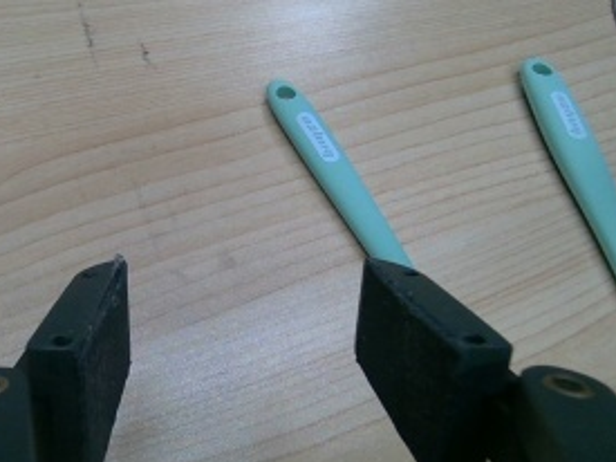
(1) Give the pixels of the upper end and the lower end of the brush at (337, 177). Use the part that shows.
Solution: (273, 80) and (401, 274)
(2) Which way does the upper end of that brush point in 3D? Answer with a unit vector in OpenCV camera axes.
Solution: x=-0.48, y=-0.81, z=0.32
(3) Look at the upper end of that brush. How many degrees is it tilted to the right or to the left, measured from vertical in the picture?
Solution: 33° left
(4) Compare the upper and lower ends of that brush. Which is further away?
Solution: Upper
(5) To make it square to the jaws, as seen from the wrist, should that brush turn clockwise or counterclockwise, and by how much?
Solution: Turn it 30° CW
